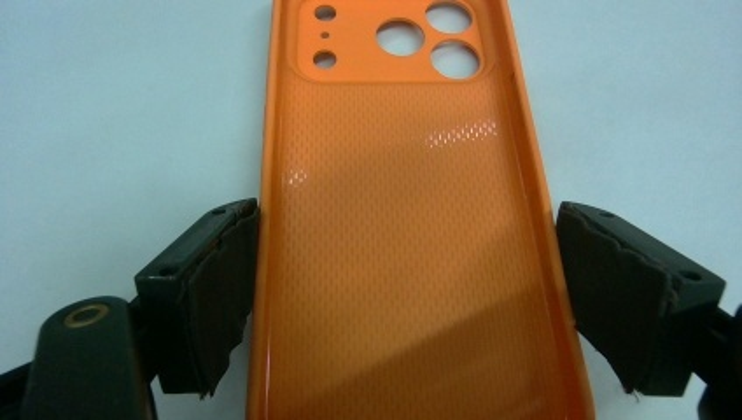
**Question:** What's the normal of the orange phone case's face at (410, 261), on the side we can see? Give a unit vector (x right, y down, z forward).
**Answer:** (0.01, -0.33, -0.94)

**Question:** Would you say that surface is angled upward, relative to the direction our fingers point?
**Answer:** yes

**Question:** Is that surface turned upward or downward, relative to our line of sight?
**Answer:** up

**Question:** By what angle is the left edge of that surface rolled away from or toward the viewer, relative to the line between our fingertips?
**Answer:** toward by 1 deg

